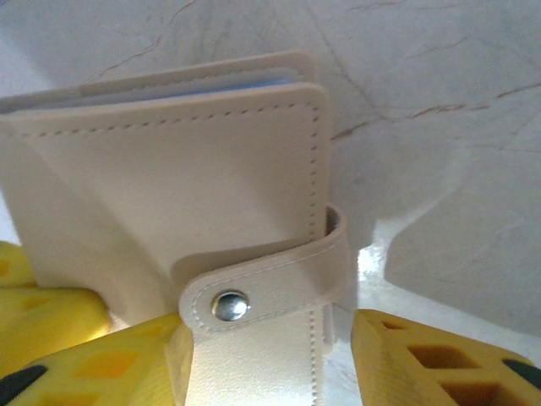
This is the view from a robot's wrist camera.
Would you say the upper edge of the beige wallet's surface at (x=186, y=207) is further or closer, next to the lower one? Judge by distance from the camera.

closer

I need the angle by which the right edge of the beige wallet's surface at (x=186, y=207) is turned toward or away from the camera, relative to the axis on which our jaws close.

1 degree away from the camera

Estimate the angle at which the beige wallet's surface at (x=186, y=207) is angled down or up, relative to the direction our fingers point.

3 degrees down

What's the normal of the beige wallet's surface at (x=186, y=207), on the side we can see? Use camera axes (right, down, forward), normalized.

[0.03, 0.49, -0.87]

